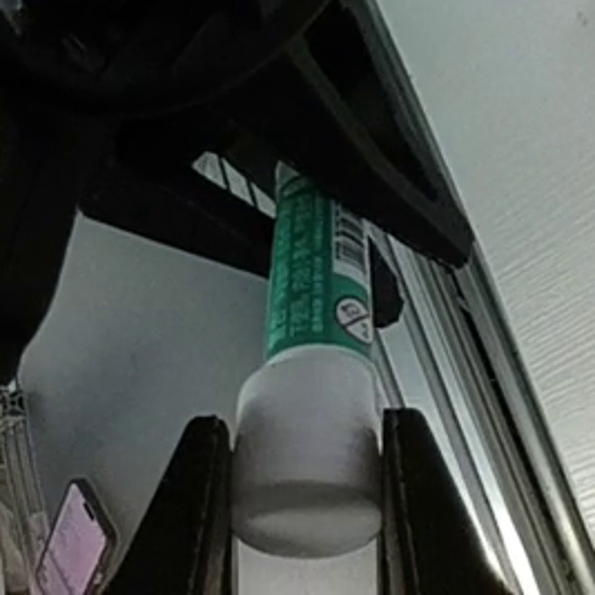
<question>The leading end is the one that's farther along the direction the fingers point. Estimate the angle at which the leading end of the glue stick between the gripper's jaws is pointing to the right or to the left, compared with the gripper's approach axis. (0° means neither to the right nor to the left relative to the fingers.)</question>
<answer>3° to the right</answer>
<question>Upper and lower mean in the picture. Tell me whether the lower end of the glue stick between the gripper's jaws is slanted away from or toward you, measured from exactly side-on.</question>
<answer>toward me</answer>
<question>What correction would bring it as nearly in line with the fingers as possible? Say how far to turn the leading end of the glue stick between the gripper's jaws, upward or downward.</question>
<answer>turn it 8° upward</answer>
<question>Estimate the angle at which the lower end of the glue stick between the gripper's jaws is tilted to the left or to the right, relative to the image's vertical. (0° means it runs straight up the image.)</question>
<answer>3° to the left</answer>
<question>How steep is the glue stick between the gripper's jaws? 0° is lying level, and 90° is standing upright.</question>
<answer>37°</answer>
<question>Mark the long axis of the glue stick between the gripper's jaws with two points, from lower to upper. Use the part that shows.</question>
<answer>(303, 557) and (324, 170)</answer>
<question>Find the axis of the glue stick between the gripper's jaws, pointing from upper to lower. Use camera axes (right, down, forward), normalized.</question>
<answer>x=-0.05, y=0.59, z=-0.80</answer>
